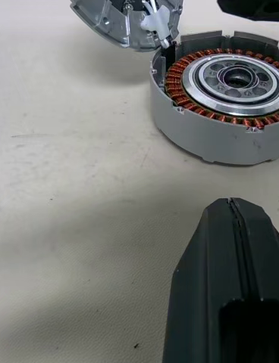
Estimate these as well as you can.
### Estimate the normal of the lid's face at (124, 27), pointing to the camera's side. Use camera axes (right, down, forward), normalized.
[0.65, -0.07, -0.76]

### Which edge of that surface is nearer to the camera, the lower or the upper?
lower

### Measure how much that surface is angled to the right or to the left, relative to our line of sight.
43° right

